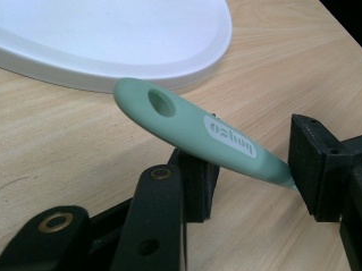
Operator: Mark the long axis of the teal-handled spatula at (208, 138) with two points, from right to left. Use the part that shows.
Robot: (297, 184) and (113, 89)
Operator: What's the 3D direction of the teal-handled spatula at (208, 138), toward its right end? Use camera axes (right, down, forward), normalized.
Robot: x=0.83, y=0.41, z=0.38
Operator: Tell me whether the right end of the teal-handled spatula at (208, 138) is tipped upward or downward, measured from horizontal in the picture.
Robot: down
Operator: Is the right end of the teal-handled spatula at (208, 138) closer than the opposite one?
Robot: nope
